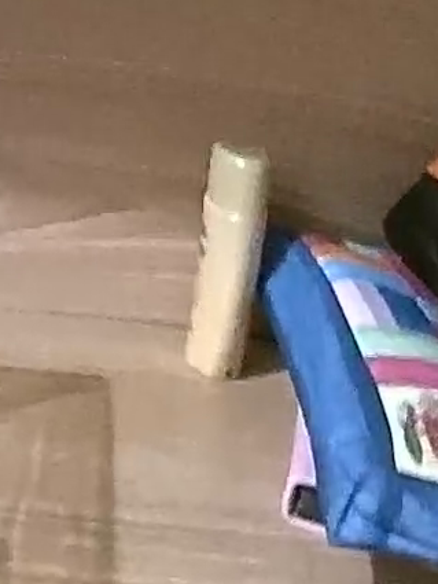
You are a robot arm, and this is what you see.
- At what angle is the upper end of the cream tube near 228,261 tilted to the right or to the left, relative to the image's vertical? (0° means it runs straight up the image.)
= 7° to the right
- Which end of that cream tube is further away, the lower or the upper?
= the lower end
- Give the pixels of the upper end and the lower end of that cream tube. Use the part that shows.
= 240,147 and 213,376
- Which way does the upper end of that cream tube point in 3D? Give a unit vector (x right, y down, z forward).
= x=0.14, y=-0.92, z=-0.38
